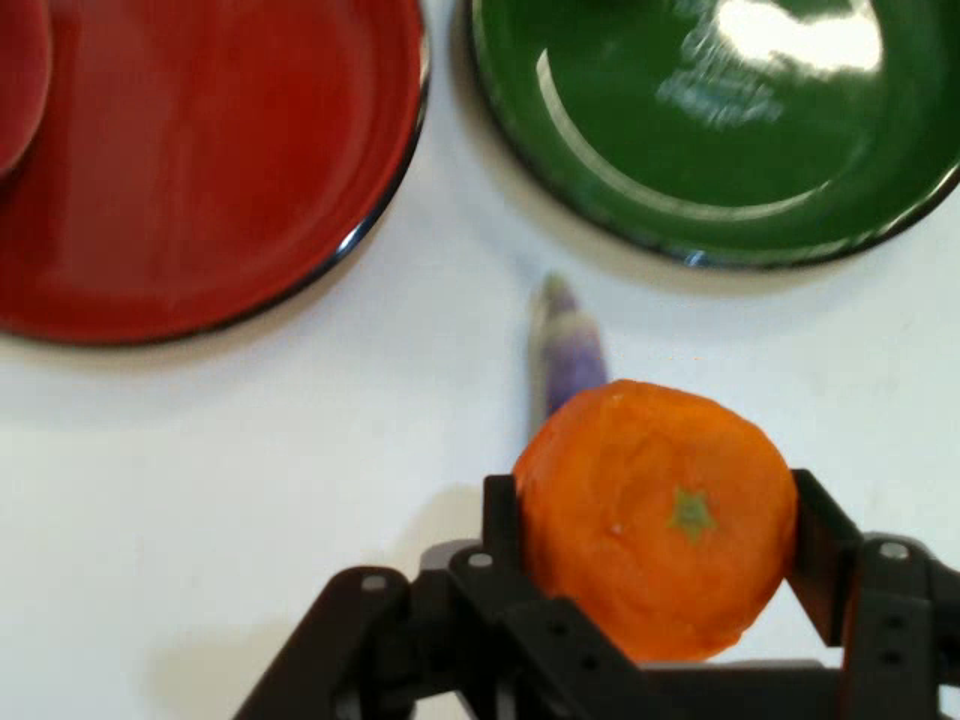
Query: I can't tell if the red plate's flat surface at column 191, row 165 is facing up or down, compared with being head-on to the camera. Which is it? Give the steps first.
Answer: Normal (right, down, forward): [0.03, -0.24, -0.97]
Result: Up.
